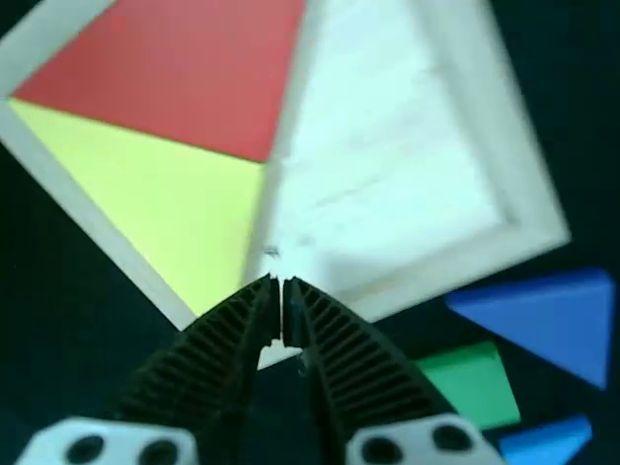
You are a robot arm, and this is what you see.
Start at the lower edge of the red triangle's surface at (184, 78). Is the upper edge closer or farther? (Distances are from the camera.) Closer
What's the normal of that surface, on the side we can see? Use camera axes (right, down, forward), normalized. x=0.01, y=0.51, z=-0.86
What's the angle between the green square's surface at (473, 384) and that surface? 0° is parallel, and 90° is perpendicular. 1°
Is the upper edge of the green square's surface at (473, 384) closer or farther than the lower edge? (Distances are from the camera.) Closer
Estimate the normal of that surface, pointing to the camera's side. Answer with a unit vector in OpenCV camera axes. x=0.00, y=0.51, z=-0.86
